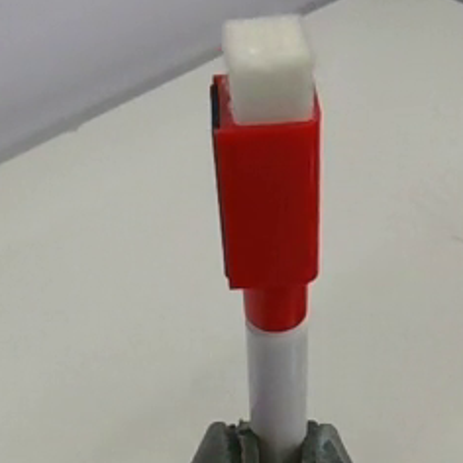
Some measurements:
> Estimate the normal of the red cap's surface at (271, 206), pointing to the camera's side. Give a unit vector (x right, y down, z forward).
[-0.01, 0.49, -0.87]
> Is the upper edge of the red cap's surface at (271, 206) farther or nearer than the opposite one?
nearer
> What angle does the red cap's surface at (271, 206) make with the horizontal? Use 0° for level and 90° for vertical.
79°
